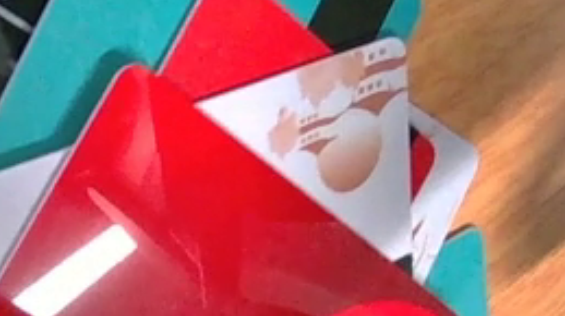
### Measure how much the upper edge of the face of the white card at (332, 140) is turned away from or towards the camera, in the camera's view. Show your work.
Normal (right, down, forward): [0.66, 0.18, -0.73]
Result: 14° towards.

